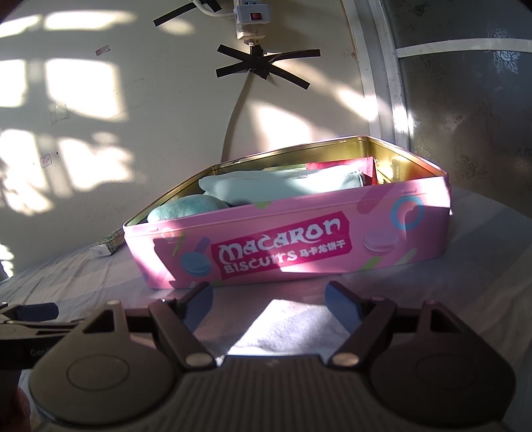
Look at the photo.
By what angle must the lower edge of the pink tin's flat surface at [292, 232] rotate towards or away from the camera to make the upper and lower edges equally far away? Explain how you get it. Normal (right, down, forward): [-0.13, 0.40, -0.91]
Result: turn it 27 degrees towards the camera
